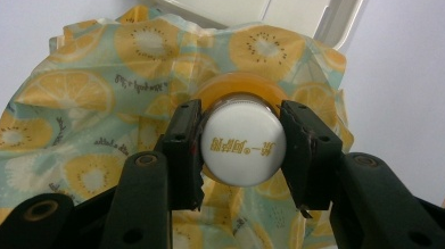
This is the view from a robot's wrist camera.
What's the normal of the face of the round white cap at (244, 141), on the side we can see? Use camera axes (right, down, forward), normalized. [-0.01, 0.20, -0.98]
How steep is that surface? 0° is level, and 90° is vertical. 6 deg.
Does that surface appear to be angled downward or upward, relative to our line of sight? Down.
